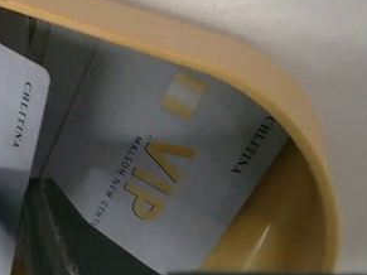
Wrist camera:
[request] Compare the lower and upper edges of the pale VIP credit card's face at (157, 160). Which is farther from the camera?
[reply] Lower
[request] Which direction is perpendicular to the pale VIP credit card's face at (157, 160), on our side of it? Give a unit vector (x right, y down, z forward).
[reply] (-0.19, 0.34, -0.92)
